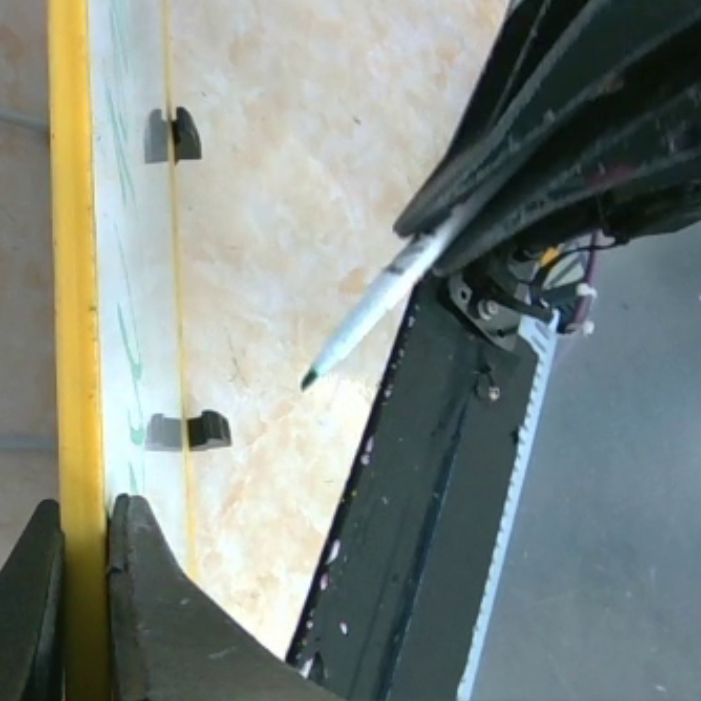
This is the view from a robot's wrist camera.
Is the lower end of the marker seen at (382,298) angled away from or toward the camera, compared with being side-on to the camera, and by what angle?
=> Away by 5 degrees.
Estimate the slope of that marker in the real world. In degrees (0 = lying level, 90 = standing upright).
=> 48 degrees.
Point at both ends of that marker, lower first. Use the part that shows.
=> (300,387) and (469,203)
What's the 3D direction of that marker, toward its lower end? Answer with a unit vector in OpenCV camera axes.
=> [-0.66, 0.74, 0.14]
